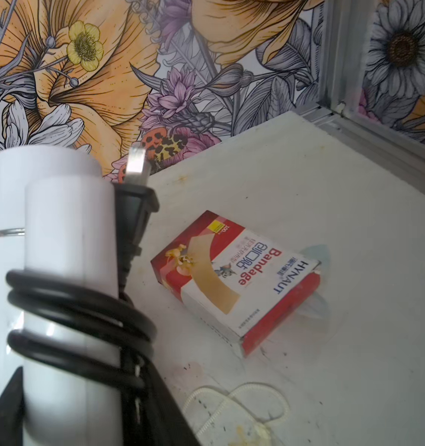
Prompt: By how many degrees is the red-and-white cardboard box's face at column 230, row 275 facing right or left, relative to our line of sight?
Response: Left by 6 degrees.

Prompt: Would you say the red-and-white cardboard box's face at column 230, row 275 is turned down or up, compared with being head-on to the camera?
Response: Up.

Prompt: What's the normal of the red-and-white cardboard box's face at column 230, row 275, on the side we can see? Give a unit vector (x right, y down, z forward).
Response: x=-0.16, y=-0.66, z=-0.73

